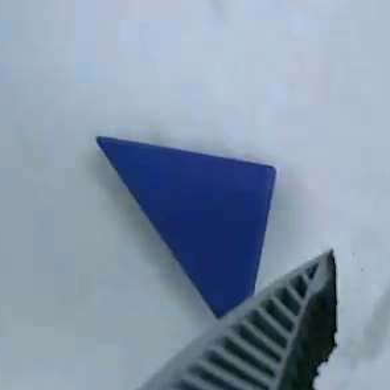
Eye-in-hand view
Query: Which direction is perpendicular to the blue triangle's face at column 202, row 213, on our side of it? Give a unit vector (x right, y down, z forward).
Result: (-0.24, -0.03, -0.97)
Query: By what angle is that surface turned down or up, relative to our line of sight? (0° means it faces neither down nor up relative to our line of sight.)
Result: 0°
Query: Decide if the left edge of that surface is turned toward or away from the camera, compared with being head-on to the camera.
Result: away from the camera
